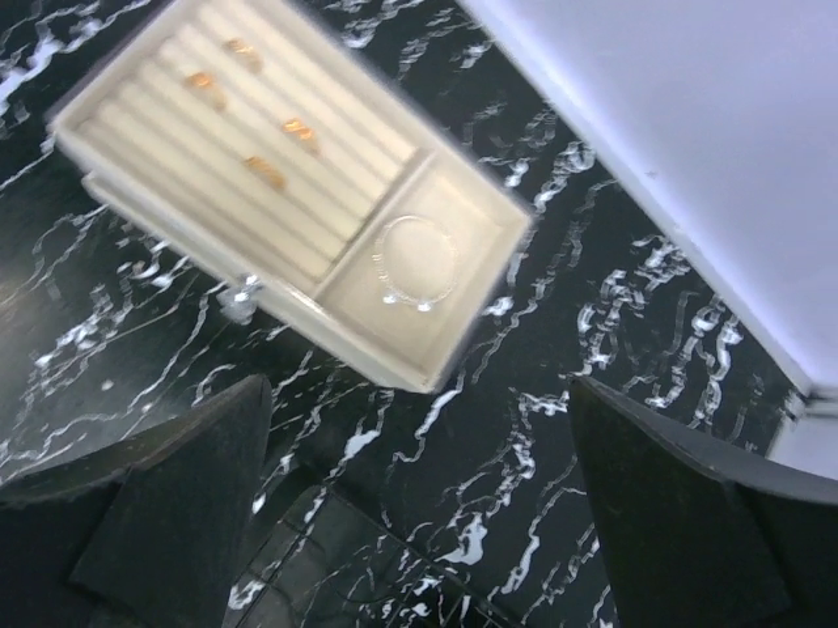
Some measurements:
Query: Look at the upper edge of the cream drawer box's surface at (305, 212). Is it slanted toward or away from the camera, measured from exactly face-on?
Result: away
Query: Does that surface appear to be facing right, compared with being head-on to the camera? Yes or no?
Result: yes
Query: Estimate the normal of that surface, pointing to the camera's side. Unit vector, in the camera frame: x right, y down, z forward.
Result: x=0.42, y=-0.08, z=-0.90
